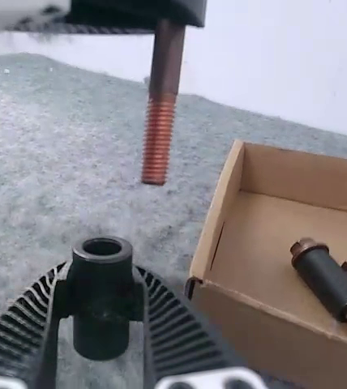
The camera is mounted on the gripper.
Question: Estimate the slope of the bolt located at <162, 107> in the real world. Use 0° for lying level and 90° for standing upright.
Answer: 74 degrees.

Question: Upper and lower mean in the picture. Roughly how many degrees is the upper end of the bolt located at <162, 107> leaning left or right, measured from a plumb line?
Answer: Right by 2 degrees.

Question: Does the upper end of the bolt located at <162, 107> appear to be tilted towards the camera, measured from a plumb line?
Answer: No.

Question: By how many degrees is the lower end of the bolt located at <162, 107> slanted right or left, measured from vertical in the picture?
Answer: Left by 7 degrees.

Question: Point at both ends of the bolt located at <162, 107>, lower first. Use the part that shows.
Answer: <152, 184> and <173, 20>

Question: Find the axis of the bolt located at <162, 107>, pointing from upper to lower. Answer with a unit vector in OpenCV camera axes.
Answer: (-0.13, 0.96, 0.25)

